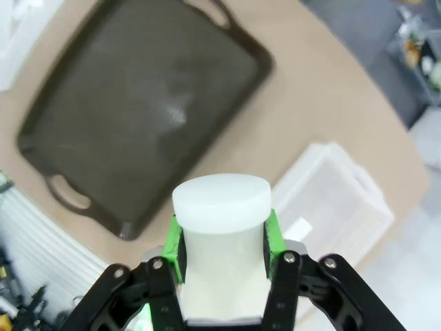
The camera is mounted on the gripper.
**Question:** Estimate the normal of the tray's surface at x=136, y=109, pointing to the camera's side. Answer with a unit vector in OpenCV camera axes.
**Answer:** (0.09, 0.25, -0.97)

